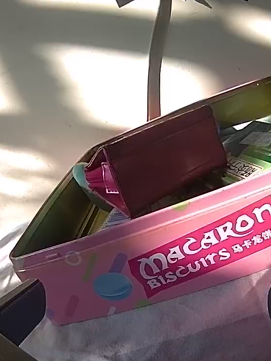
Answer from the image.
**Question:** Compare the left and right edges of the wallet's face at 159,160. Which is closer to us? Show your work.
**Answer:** Normal (right, down, forward): (0.40, 0.00, -0.92)
Result: The left edge

